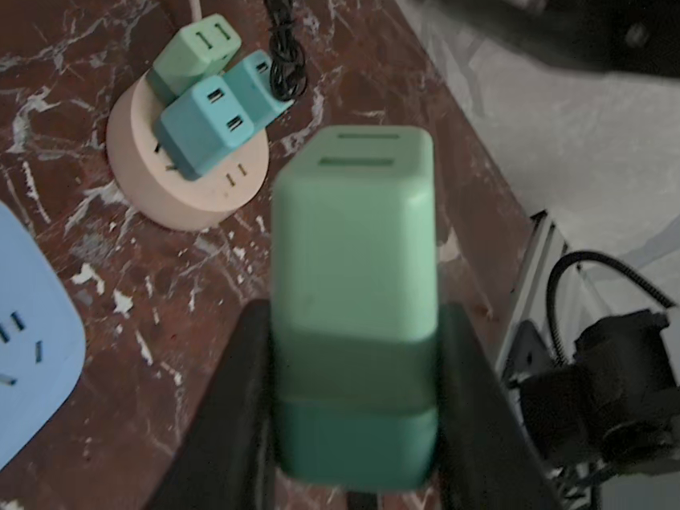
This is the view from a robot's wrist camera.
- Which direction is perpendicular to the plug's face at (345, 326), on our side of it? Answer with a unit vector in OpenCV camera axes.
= (-0.14, 0.29, -0.95)
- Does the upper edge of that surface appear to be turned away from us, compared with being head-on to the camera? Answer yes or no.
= No
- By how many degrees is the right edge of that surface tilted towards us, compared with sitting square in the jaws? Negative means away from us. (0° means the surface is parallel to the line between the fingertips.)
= 6
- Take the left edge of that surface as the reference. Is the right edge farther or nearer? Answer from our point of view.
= Nearer
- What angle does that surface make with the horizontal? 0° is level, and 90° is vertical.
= 65 deg
